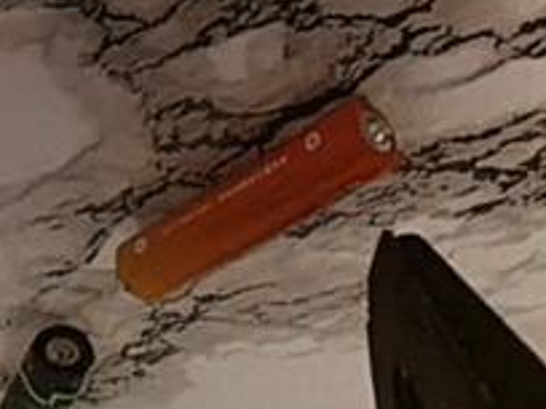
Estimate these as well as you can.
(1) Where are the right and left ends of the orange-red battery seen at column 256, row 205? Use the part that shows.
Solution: column 386, row 121 and column 122, row 282
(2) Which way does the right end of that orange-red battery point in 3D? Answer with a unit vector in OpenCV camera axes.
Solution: [0.74, -0.45, -0.50]
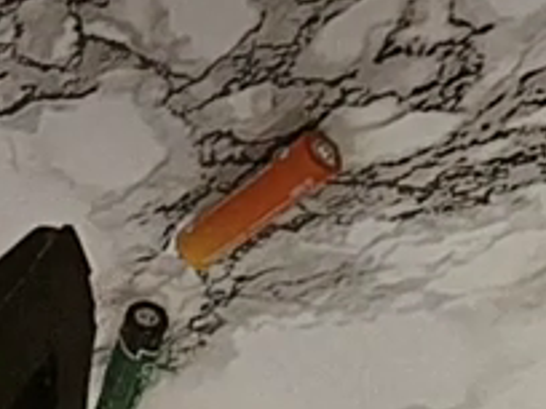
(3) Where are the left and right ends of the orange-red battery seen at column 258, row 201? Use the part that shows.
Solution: column 183, row 259 and column 333, row 142
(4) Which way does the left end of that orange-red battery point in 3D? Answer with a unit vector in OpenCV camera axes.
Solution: [-0.64, 0.51, 0.58]
